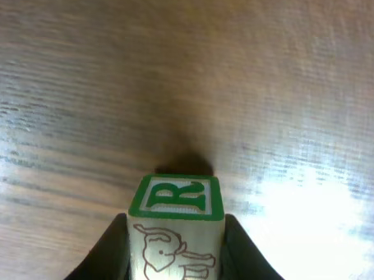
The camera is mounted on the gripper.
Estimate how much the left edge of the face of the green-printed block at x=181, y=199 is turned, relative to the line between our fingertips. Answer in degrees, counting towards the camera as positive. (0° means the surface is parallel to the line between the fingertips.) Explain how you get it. Normal (right, down, forward): x=0.04, y=-0.94, z=-0.35
Line between the fingertips: x=1.00, y=0.01, z=0.04
Result: 1
